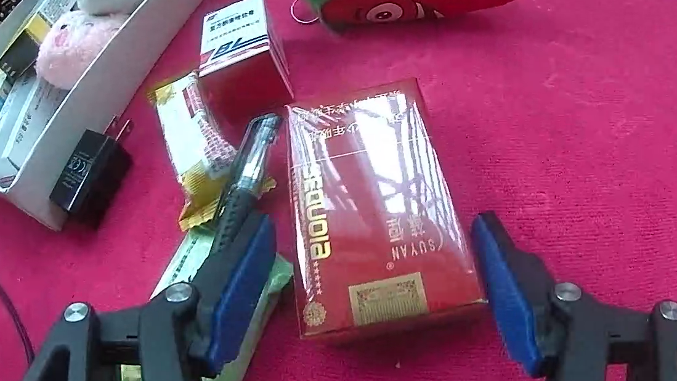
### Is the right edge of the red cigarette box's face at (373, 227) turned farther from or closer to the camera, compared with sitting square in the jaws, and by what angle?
Closer by 7°

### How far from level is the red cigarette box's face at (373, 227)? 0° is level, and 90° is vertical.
2°

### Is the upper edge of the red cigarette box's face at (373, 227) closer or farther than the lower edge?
Farther

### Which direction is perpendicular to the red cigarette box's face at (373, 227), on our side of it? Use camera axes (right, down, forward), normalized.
[-0.19, -0.49, -0.85]

